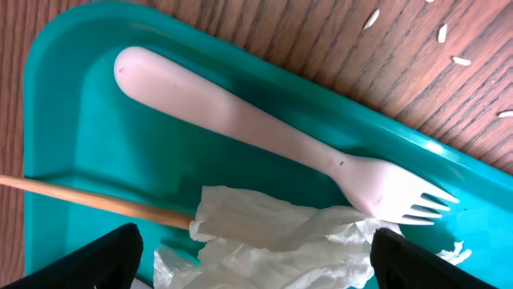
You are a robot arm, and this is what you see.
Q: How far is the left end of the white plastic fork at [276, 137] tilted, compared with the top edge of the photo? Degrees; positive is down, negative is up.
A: -25
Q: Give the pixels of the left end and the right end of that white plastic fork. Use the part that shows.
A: [115, 61] and [448, 220]
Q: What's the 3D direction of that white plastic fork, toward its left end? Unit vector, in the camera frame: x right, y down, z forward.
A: (-0.90, -0.43, -0.03)
